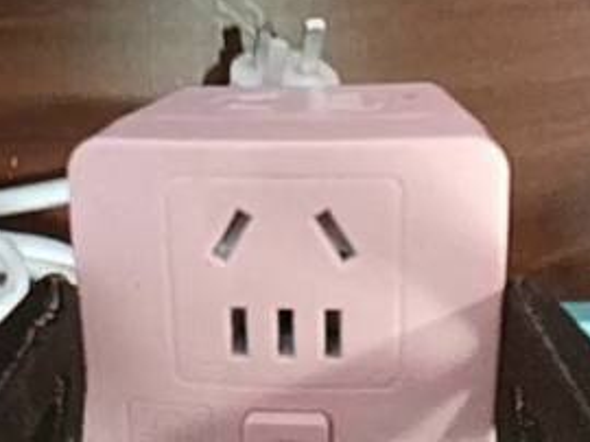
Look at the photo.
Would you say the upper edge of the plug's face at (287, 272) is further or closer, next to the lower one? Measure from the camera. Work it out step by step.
Normal (right, down, forward): x=-0.06, y=0.30, z=-0.95
Result: Closer
